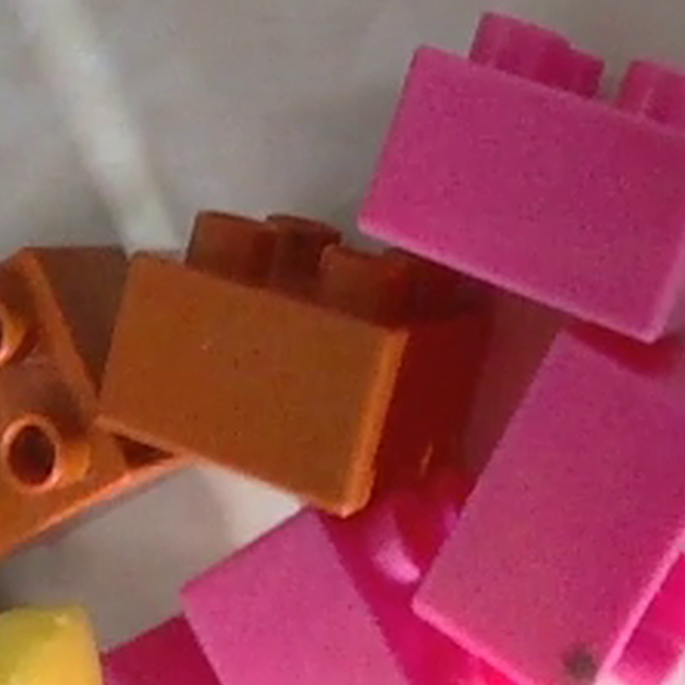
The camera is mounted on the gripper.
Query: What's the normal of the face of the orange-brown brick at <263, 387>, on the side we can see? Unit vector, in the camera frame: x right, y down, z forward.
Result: x=-0.41, y=0.05, z=-0.91
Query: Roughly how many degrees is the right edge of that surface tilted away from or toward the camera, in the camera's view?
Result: 28 degrees toward
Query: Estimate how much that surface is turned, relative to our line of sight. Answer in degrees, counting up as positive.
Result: -5
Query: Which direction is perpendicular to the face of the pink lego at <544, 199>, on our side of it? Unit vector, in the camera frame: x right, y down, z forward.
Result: x=-0.42, y=0.04, z=-0.91
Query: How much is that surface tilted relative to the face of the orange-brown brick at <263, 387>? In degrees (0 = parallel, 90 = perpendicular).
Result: 1 degree
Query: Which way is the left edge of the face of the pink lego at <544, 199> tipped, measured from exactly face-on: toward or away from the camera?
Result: away
